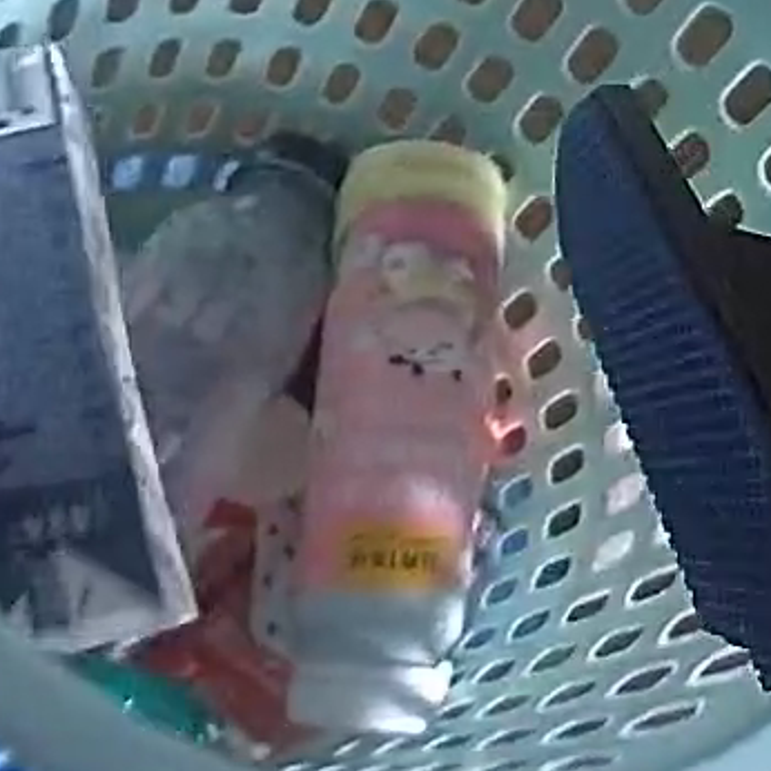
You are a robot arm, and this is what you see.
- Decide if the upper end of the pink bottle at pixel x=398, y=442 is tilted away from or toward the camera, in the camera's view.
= Away from the camera
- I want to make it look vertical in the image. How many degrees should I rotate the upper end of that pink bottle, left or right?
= Turn it left by 4°
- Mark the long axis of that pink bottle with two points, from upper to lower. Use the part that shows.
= x=417, y=142 and x=371, y=738
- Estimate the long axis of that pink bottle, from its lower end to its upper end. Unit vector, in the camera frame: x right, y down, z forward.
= x=0.06, y=-0.97, z=0.25
